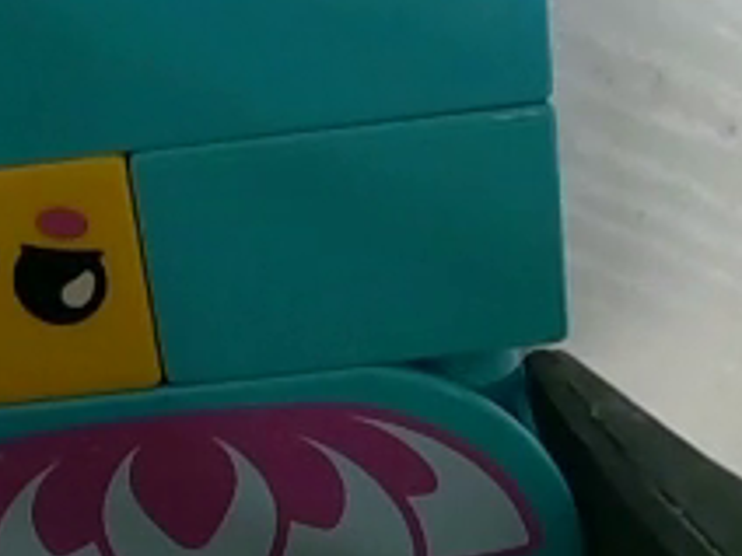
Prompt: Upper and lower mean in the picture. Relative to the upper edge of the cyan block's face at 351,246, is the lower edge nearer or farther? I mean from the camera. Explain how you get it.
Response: Normal (right, down, forward): [0.08, 0.32, -0.94]
Result: farther

